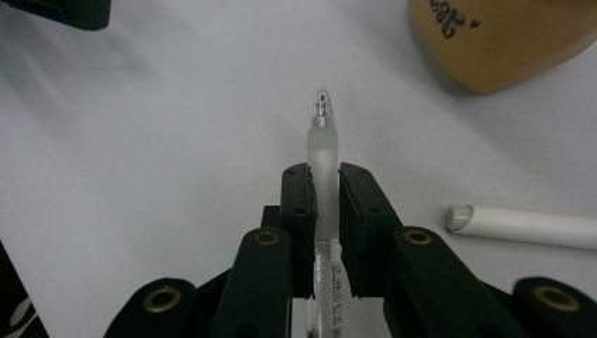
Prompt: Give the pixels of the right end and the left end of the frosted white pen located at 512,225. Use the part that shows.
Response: 596,233 and 446,220

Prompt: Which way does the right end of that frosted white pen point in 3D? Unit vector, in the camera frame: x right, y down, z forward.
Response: (0.98, 0.07, -0.17)

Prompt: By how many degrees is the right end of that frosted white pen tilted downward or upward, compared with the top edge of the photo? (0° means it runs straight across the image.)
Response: 5 degrees down.

